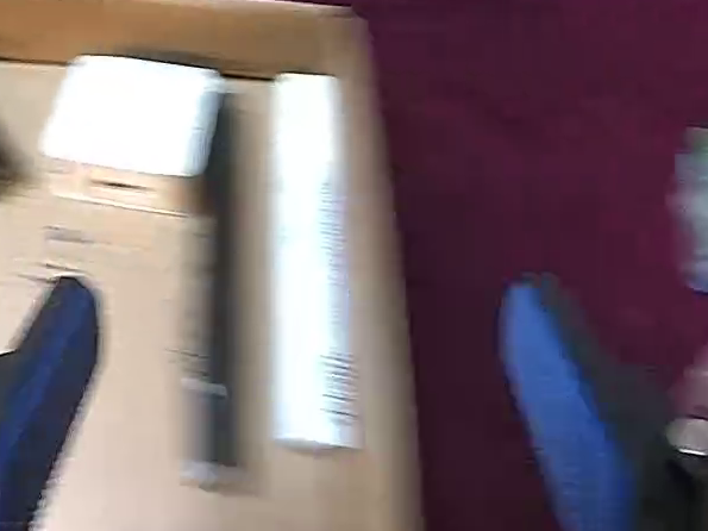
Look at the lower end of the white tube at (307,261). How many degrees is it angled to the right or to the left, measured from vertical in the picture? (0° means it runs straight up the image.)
2° right
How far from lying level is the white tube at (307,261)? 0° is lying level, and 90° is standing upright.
0°
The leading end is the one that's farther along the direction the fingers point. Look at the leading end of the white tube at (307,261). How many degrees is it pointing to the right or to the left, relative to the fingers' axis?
1° left
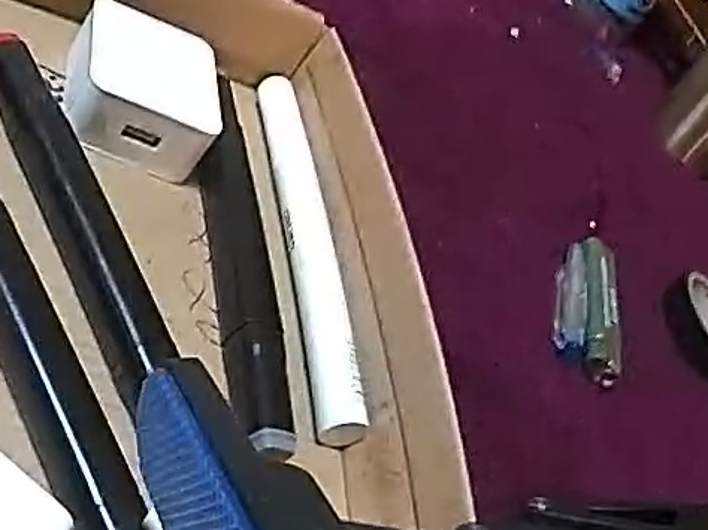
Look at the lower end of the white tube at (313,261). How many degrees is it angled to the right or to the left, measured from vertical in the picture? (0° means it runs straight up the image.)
11° right
